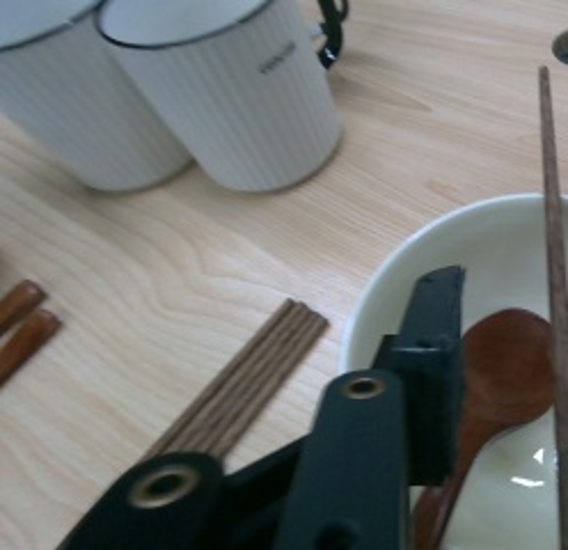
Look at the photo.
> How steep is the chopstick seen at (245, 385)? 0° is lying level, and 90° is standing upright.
0 deg
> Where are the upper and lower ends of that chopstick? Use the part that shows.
(313, 308) and (165, 474)
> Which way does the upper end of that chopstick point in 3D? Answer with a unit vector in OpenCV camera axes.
(0.66, -0.73, 0.19)
